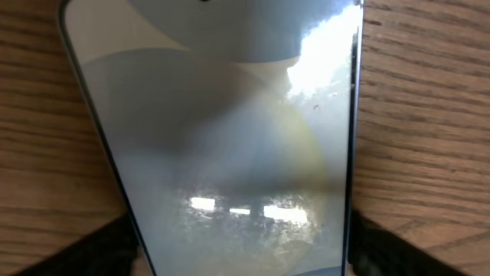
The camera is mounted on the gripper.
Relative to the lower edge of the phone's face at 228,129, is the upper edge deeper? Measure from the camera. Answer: No
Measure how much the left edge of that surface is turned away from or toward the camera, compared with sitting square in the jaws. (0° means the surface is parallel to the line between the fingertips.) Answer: 0°
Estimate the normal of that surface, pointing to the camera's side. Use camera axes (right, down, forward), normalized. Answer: (0.00, 0.41, -0.91)
